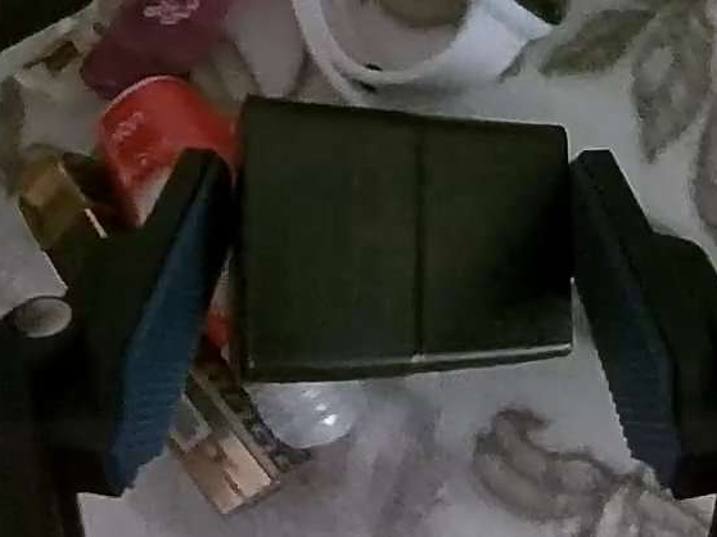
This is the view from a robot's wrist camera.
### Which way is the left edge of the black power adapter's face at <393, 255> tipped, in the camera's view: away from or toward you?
Toward.

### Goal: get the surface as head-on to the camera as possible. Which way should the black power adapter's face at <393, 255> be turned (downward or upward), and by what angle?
Turn it down by 6 deg.

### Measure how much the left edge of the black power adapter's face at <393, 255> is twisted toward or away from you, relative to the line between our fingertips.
Toward by 17 deg.

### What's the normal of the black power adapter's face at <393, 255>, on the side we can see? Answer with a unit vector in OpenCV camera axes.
(0.26, -0.09, -0.96)

